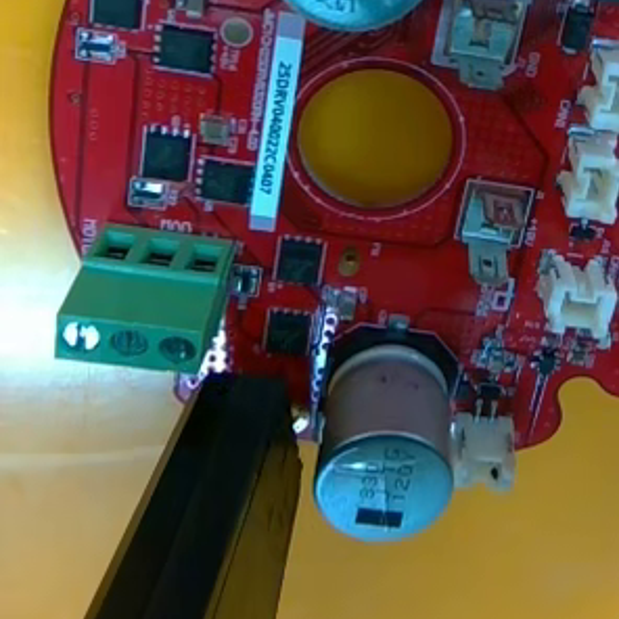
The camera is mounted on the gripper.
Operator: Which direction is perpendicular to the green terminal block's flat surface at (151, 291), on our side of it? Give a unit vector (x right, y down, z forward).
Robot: x=0.07, y=-0.59, z=-0.80
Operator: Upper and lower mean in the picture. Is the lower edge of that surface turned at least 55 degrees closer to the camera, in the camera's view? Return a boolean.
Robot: False
